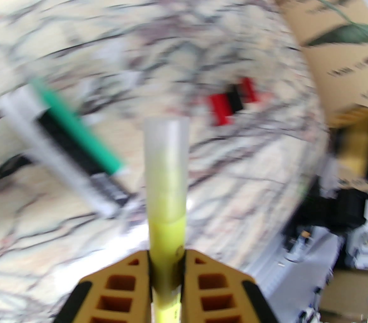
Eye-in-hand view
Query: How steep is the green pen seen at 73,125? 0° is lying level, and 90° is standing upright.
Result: 1°
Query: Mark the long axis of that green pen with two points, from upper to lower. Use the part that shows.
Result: 32,78 and 119,172
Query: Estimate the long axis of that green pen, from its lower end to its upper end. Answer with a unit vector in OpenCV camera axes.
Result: (-0.63, -0.69, -0.37)
